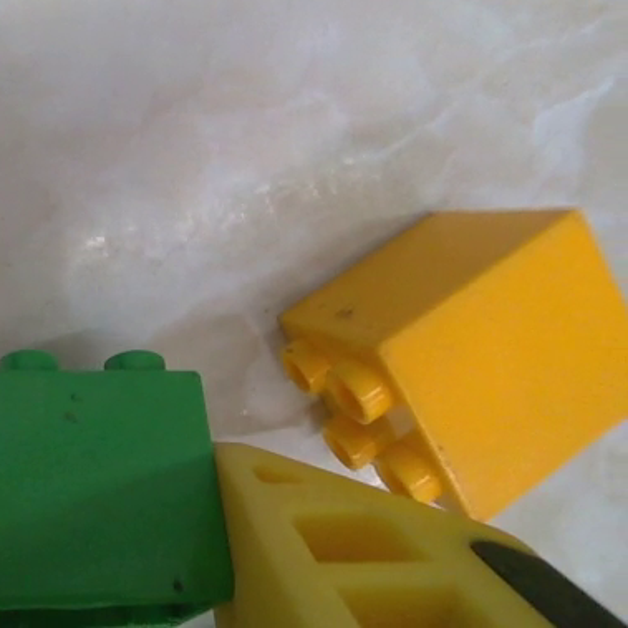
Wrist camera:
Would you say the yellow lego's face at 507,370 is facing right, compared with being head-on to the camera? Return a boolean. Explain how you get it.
Normal (right, down, forward): (0.47, 0.12, -0.87)
Result: true

